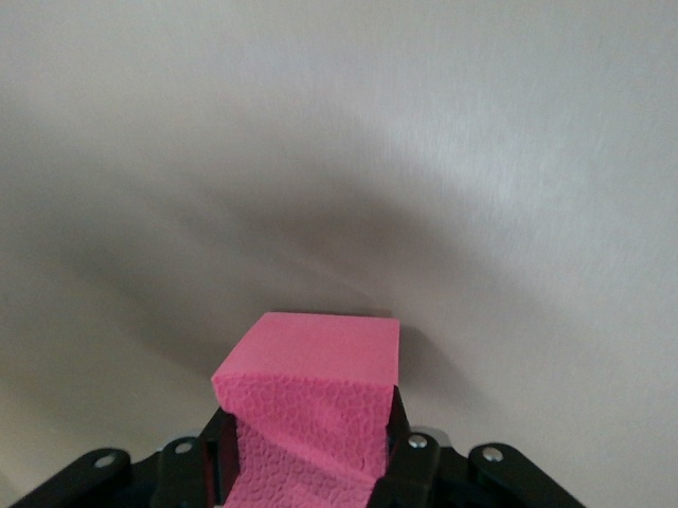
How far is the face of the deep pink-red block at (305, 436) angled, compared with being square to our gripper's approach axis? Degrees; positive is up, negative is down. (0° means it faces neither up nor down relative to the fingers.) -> -4
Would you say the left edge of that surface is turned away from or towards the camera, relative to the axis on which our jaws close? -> away from the camera
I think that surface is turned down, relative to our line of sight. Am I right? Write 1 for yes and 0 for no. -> 1
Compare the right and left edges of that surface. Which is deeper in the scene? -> the left edge
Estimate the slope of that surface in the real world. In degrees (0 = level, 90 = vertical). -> 2°
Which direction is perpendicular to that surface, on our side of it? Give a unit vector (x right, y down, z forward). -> [-0.14, 0.19, -0.97]
